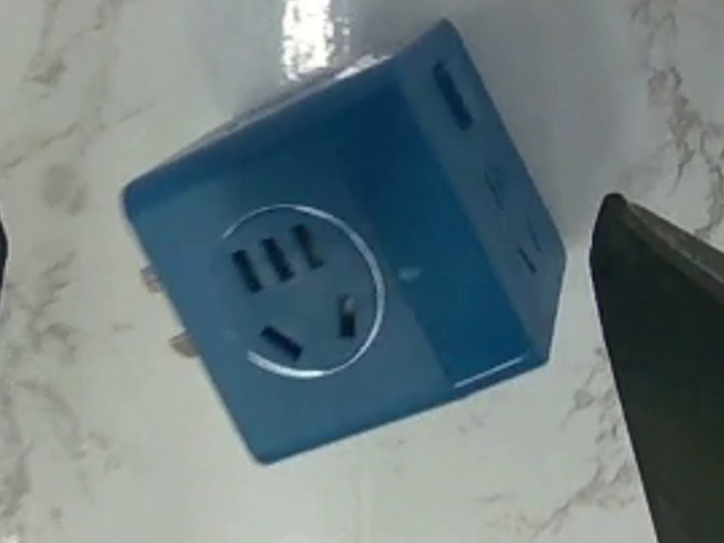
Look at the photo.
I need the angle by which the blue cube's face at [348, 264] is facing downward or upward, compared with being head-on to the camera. downward by 19 degrees
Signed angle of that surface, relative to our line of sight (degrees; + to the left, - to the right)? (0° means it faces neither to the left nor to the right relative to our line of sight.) 16
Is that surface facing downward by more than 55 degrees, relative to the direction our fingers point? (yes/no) no
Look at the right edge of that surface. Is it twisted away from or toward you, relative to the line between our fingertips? toward me
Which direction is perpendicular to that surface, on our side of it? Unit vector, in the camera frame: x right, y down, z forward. [-0.24, 0.32, -0.92]
